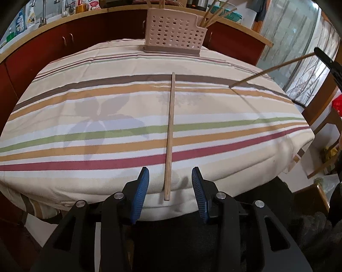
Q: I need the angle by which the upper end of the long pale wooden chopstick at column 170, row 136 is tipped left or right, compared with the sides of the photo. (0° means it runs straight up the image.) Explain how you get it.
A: Ends: upper column 174, row 72; lower column 166, row 200
Result: Right by 3 degrees
